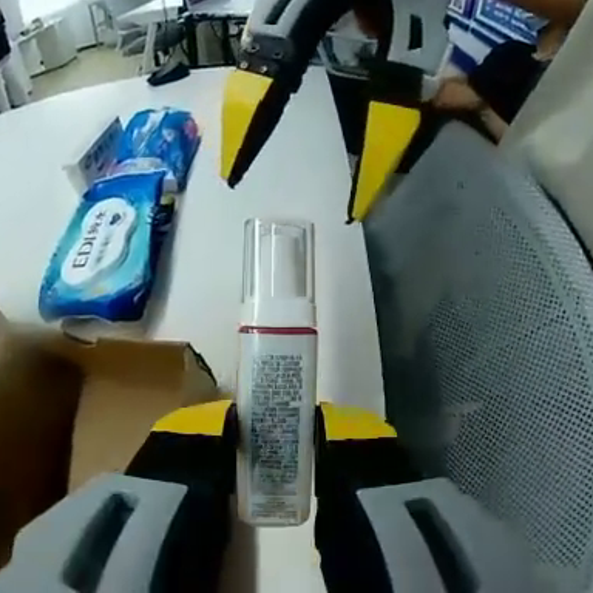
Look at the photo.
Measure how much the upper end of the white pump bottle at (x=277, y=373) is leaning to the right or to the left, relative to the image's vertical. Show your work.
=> Ends: upper (x=276, y=218); lower (x=277, y=526)
Result: 0 degrees.
